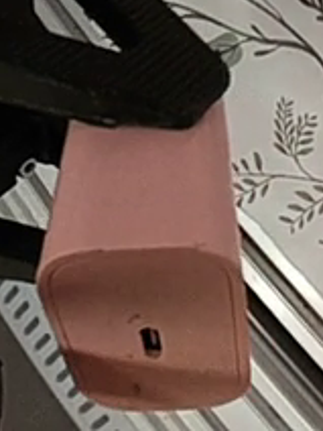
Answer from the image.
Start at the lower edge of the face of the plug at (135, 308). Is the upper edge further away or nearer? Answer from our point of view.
Nearer.
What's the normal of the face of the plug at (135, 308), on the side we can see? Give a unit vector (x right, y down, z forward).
[-0.06, 0.70, -0.71]
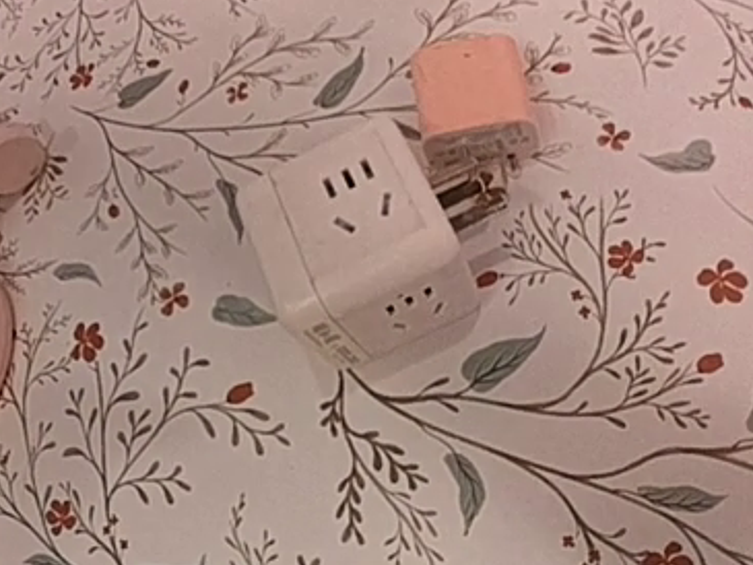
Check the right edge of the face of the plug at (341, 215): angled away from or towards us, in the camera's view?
Towards.
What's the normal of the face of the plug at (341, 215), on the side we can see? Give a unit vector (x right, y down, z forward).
[-0.27, -0.37, -0.89]
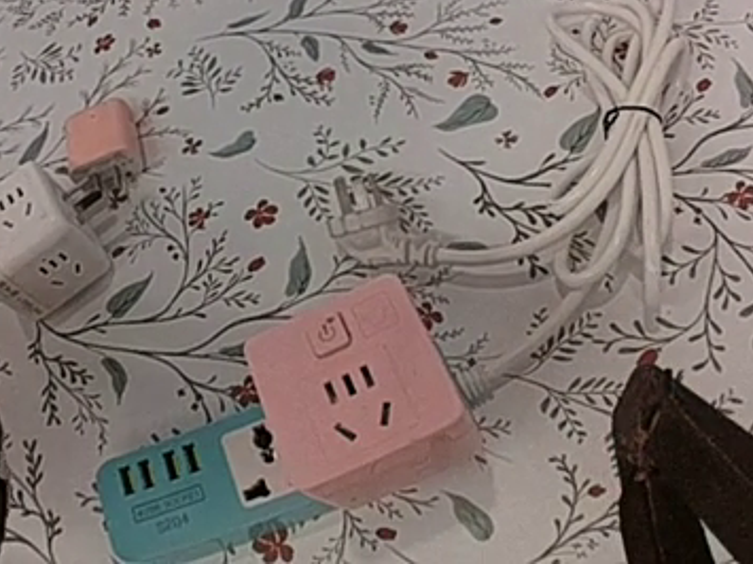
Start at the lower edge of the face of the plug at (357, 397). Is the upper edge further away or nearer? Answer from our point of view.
Further away.
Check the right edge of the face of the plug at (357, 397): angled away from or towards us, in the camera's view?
Towards.
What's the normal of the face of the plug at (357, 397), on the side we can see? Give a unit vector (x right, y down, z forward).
[-0.22, -0.39, -0.89]
